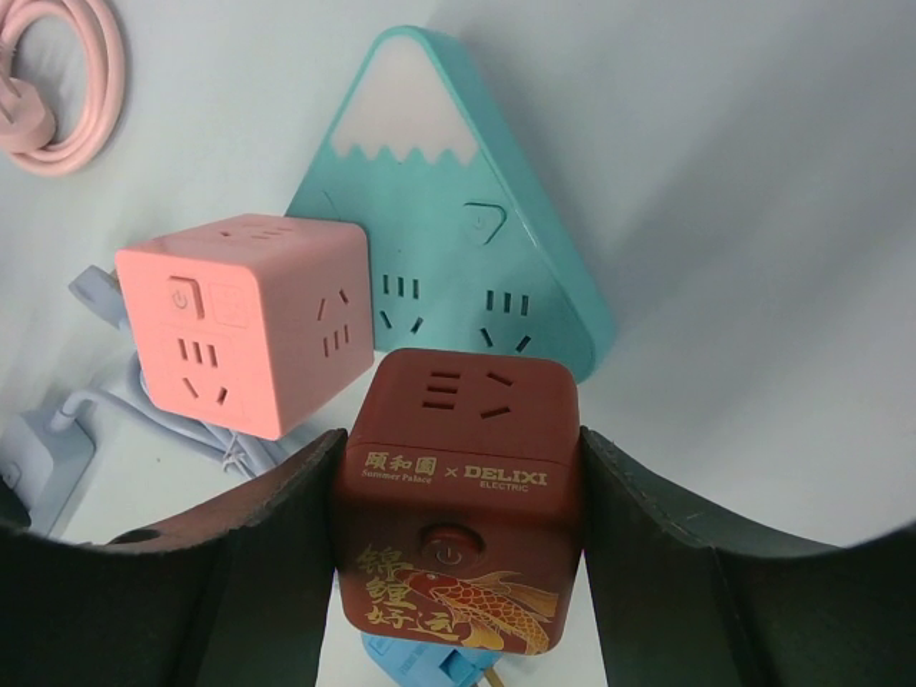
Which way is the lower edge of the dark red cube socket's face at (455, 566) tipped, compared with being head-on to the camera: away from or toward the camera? Away
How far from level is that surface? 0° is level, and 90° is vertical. 23 deg
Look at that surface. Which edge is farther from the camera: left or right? Left
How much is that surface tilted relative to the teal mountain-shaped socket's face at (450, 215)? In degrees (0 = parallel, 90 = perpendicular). 16 deg
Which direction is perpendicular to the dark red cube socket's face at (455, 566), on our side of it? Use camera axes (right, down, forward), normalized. x=-0.15, y=0.48, z=-0.87
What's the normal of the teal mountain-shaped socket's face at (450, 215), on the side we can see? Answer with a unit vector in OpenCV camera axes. x=-0.37, y=0.31, z=-0.88
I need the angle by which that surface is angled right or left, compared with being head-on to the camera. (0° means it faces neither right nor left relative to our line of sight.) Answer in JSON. {"direction": "left", "degrees": 22}
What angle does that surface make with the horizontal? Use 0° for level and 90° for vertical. 9 deg
